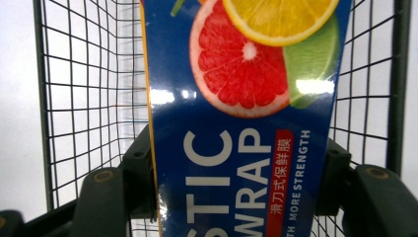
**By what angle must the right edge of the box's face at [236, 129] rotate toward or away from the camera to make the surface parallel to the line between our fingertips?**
0 deg

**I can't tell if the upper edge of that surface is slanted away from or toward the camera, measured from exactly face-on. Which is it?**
toward

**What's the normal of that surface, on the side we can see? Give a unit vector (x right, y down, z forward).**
(0.01, 0.25, -0.97)

